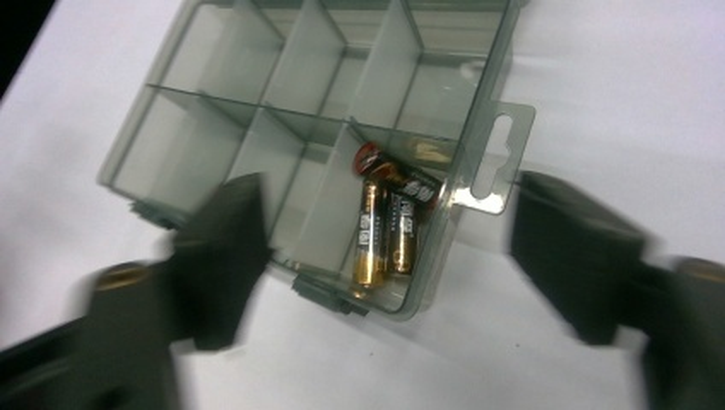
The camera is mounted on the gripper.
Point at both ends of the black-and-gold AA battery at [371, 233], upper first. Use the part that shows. [376, 181] and [367, 287]
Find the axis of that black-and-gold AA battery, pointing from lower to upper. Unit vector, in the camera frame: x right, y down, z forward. [0.09, -0.93, 0.35]
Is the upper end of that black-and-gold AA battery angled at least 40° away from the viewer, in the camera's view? no
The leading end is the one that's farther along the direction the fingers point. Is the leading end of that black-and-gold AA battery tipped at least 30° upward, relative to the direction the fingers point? yes
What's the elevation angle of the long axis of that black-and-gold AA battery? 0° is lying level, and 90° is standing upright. 5°
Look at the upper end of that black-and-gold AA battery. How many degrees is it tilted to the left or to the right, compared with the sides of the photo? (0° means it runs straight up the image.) 5° to the right
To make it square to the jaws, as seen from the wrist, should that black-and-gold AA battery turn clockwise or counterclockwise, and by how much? turn it 6° counterclockwise
